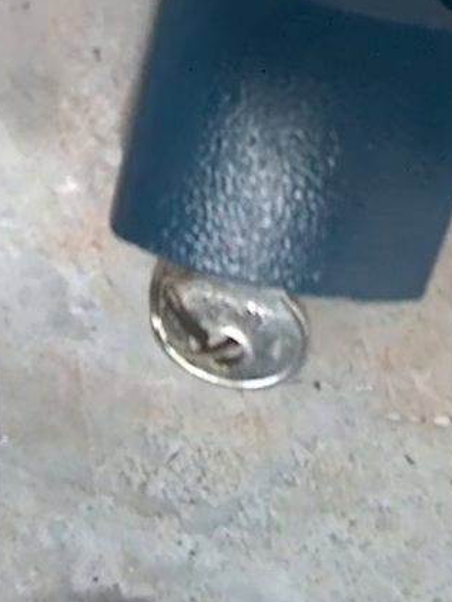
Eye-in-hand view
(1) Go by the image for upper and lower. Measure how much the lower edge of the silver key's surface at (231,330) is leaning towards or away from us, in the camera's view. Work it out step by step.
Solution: Normal (right, down, forward): (0.03, 0.69, -0.72)
Result: Away by 45 deg.
